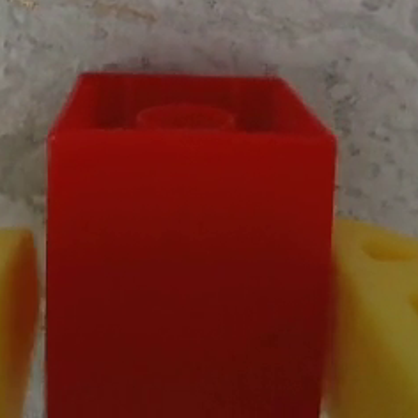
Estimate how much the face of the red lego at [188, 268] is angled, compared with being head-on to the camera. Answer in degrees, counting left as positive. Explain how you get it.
Normal (right, down, forward): [0.11, 0.37, -0.92]
Result: -5
